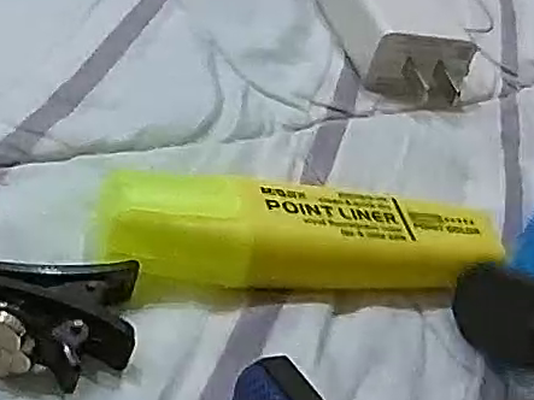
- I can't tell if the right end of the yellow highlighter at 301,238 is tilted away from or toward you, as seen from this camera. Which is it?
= away from me
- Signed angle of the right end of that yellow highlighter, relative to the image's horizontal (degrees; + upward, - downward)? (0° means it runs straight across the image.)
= -6
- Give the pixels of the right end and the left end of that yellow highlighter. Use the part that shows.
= 503,257 and 96,216
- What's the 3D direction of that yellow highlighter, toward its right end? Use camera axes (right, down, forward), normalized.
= [0.92, 0.11, 0.39]
